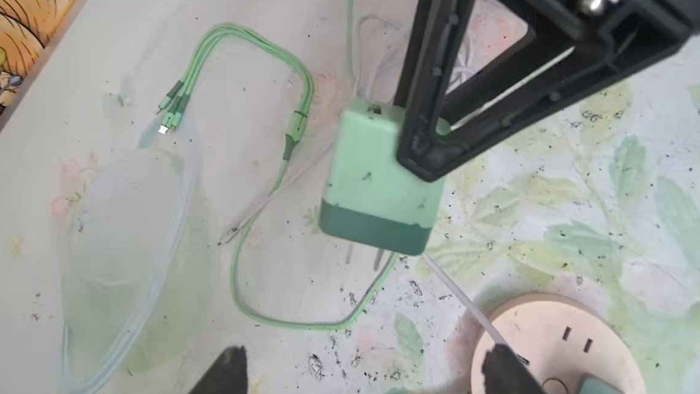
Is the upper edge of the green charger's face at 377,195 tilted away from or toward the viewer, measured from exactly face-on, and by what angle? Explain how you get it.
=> Normal (right, down, forward): [-0.11, 0.43, -0.89]
Result: 26 degrees toward
